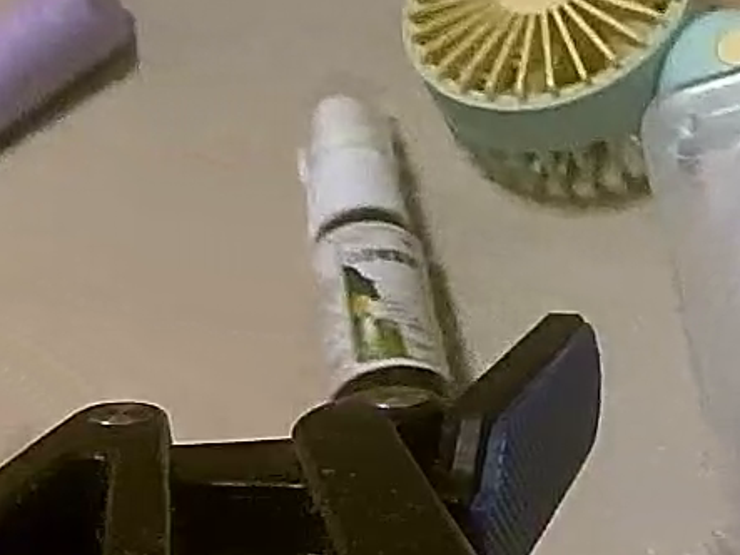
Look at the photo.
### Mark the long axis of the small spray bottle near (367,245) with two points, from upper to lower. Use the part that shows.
(340,94) and (400,396)

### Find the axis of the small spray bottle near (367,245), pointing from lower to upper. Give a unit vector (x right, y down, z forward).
[-0.14, -0.71, 0.69]

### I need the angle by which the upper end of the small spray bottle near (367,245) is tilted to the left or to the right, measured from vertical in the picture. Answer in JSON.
{"direction": "left", "degrees": 11}

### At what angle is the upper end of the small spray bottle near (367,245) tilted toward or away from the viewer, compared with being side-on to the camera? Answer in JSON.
{"direction": "away", "degrees": 45}

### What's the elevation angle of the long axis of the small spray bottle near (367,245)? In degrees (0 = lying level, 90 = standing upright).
5 degrees.

